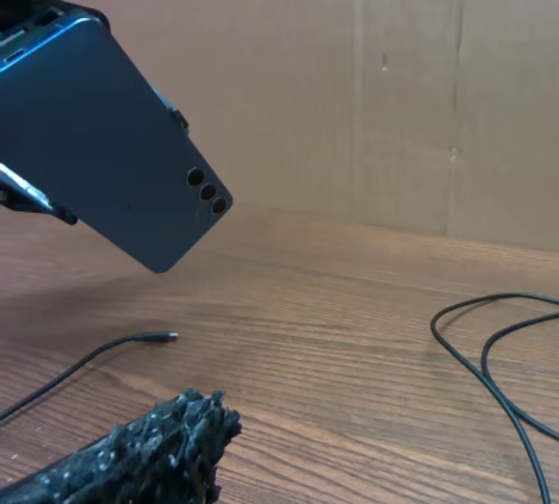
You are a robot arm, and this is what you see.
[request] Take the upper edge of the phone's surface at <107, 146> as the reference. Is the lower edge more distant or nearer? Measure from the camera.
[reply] more distant
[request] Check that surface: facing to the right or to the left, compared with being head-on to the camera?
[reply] right
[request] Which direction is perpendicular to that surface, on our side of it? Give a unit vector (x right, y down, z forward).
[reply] [0.68, 0.46, -0.57]
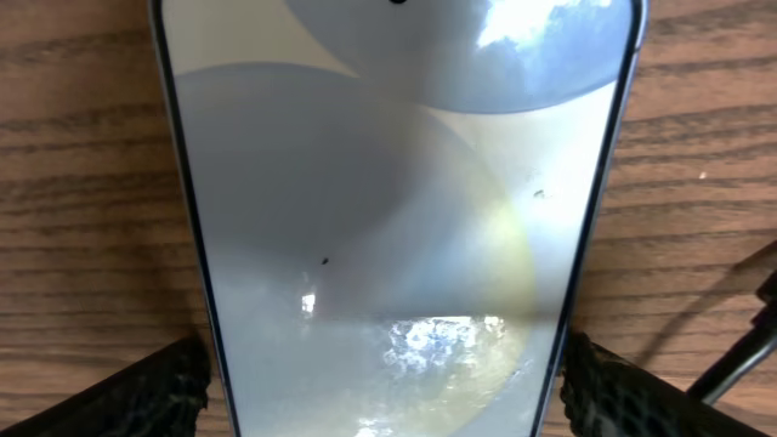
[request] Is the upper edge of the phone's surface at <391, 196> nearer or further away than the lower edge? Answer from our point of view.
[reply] nearer
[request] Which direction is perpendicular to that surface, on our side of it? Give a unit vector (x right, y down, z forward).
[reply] [0.01, 0.40, -0.92]
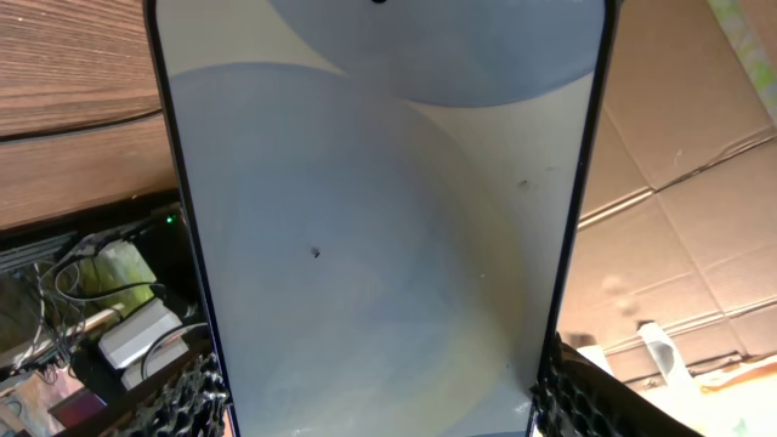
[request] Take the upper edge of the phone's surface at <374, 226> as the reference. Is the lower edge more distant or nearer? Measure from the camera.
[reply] more distant
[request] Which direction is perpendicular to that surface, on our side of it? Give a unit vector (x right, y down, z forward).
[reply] [0.04, 0.31, -0.95]
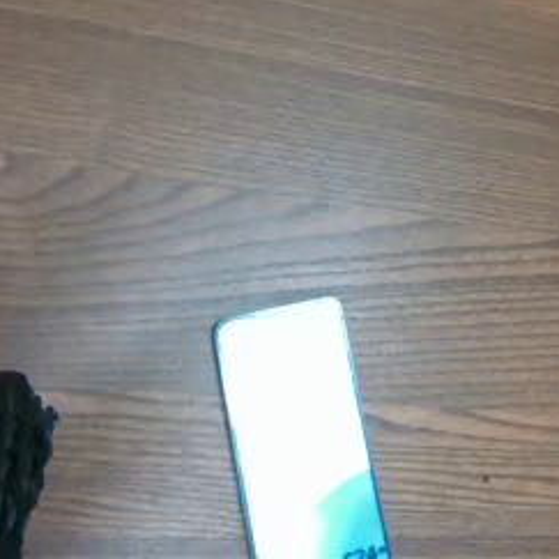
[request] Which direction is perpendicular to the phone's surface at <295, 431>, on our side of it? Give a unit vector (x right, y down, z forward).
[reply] [0.19, -0.11, -0.98]
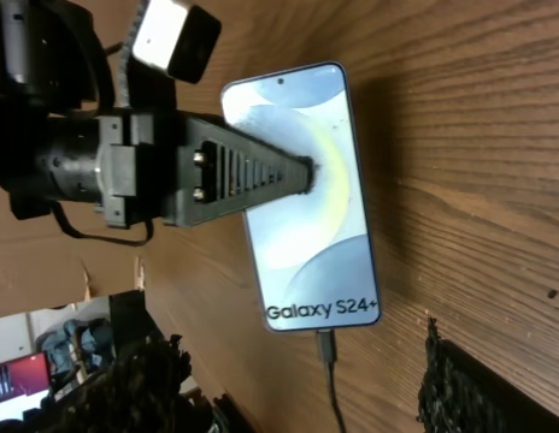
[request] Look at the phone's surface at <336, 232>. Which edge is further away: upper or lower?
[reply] lower
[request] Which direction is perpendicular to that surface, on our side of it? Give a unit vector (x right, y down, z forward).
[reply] [-0.29, 0.15, -0.95]
